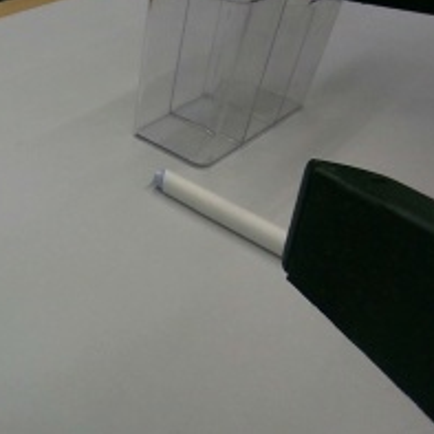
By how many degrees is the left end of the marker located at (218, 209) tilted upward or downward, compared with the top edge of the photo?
Upward by 28 degrees.

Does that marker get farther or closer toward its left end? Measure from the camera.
Farther.

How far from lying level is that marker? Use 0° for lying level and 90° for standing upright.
0 degrees.

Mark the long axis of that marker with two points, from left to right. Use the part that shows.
(154, 176) and (288, 246)

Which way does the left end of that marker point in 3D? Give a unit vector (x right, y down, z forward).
x=-0.83, y=-0.47, z=0.30

